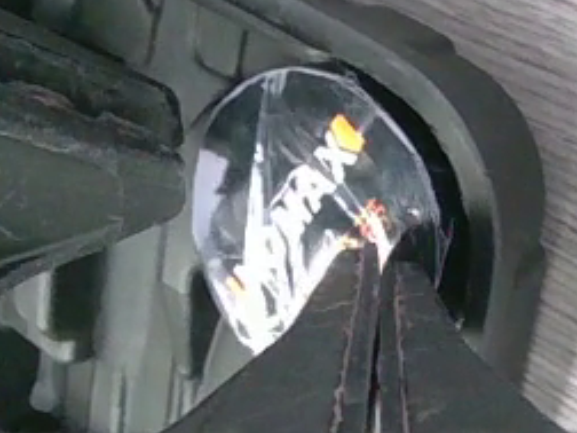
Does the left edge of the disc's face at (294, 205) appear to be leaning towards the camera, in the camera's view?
Nope

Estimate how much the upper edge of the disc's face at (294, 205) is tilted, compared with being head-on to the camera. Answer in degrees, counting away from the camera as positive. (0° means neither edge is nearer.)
-13

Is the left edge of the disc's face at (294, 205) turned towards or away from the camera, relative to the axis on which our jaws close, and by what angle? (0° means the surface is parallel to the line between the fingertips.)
Away by 34°

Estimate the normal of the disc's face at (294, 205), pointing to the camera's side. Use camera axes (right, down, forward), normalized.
(-0.65, 0.18, -0.74)

